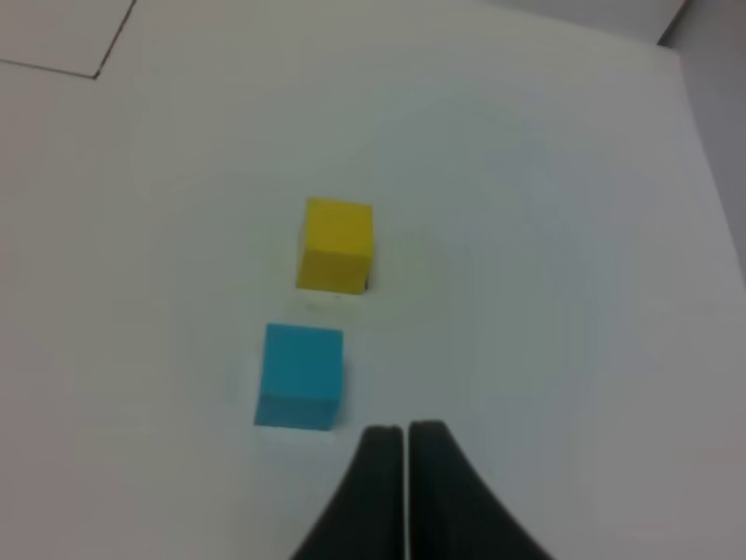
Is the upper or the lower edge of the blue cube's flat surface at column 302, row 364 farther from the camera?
the upper edge
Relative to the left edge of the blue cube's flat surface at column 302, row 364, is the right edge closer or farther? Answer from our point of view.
farther
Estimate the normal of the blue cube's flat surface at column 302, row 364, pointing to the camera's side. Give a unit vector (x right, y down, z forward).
[0.22, -0.54, -0.81]
